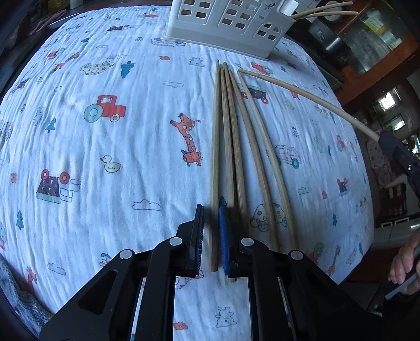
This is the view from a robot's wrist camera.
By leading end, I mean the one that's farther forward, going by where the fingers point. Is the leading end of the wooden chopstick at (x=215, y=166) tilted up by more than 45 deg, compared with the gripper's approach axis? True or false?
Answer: True
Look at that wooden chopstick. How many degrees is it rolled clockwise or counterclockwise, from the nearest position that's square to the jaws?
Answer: Clockwise by 2 deg
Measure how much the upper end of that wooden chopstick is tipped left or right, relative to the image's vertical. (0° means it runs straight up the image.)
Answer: Right by 1 deg
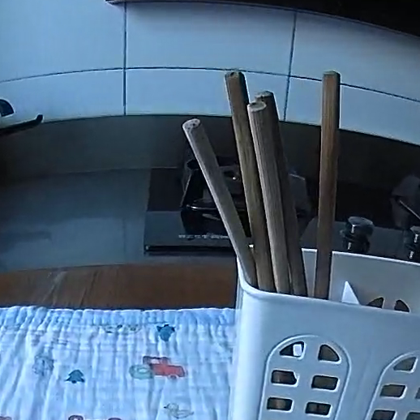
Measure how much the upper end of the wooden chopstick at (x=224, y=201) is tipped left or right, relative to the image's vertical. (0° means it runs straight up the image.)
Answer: Left by 21 deg
